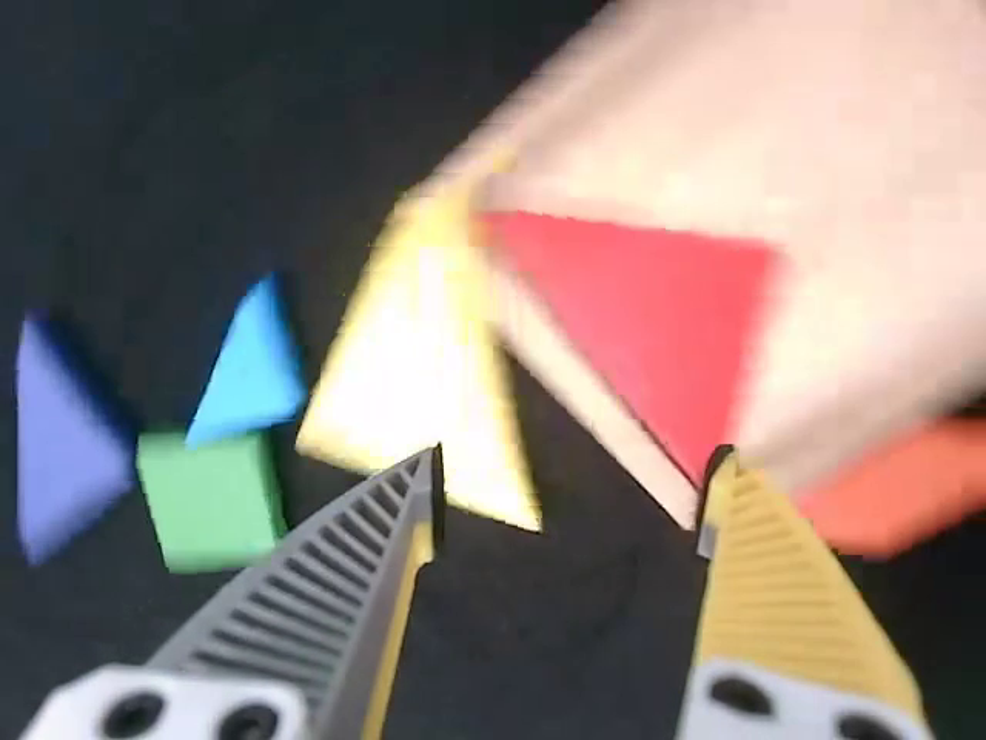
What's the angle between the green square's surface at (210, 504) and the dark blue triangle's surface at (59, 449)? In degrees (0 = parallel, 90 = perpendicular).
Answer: 2°
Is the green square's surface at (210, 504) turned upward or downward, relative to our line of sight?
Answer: Downward
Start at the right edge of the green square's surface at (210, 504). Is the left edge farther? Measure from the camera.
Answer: Yes
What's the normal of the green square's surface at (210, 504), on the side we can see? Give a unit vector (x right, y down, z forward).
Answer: [-0.08, 0.31, -0.95]
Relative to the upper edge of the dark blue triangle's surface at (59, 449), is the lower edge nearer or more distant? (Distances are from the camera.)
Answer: More distant
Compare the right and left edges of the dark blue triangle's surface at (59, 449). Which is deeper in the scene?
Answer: The left edge
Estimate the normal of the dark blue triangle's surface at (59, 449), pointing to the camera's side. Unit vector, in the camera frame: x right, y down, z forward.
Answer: [-0.11, 0.30, -0.95]
